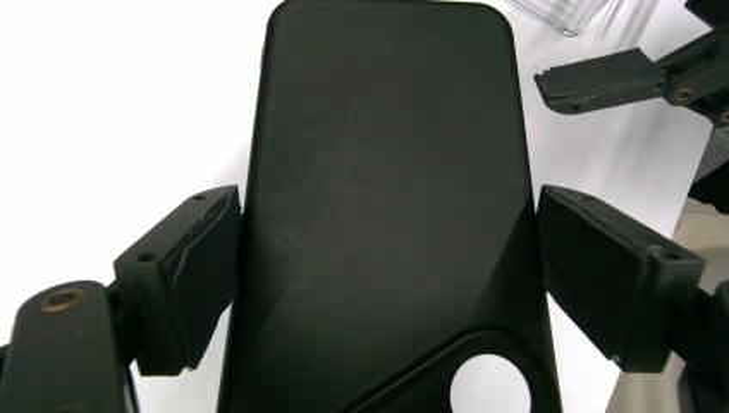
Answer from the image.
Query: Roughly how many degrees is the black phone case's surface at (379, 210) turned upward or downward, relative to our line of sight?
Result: 16 deg up
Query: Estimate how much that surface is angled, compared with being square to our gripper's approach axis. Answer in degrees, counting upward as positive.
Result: 34
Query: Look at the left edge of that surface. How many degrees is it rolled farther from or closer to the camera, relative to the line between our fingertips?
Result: 0 deg
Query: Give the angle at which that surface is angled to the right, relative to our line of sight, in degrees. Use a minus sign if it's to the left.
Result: 3
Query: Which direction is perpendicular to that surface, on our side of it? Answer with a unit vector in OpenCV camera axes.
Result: x=0.01, y=-0.29, z=-0.96
